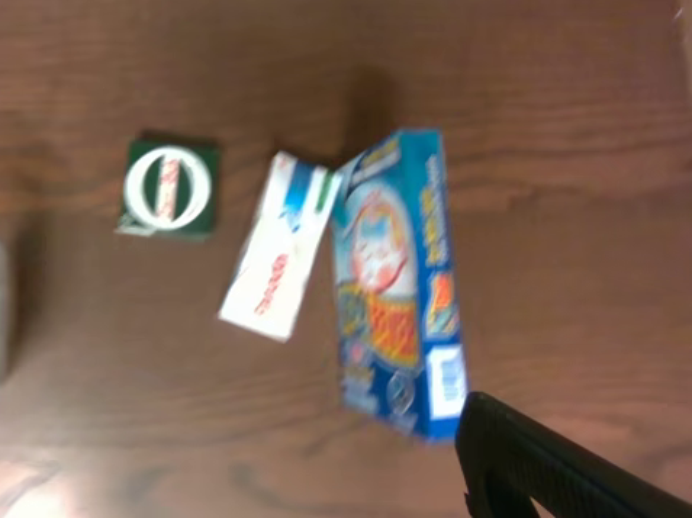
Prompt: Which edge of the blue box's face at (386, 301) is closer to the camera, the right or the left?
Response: The right edge

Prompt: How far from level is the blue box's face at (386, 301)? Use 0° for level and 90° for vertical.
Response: 83 deg

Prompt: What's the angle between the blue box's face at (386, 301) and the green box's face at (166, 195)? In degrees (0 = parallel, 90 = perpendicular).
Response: 82 deg

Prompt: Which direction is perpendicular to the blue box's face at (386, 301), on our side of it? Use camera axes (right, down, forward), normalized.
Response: x=-0.90, y=0.01, z=-0.45

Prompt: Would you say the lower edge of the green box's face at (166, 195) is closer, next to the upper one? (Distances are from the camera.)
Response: Yes

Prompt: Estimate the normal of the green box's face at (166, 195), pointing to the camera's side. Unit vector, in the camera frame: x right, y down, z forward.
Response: x=0.31, y=-0.07, z=-0.95

